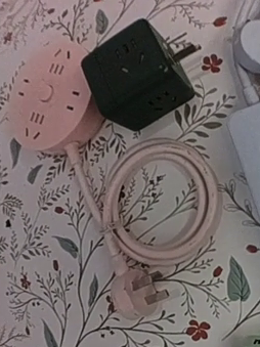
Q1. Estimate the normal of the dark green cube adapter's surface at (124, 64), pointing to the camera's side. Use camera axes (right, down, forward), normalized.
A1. [-0.45, -0.10, -0.89]

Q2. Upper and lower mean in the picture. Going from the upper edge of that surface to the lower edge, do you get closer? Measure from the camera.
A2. yes

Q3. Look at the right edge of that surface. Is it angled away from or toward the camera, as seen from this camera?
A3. toward

